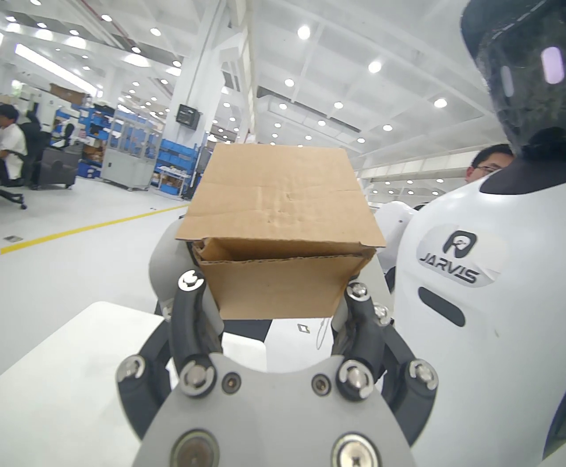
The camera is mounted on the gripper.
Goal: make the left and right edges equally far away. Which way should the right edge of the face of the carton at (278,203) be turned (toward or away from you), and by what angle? turn it 5° toward me
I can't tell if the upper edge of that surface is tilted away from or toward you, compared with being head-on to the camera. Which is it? away from me
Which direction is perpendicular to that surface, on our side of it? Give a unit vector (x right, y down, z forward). x=0.08, y=-0.65, z=-0.76
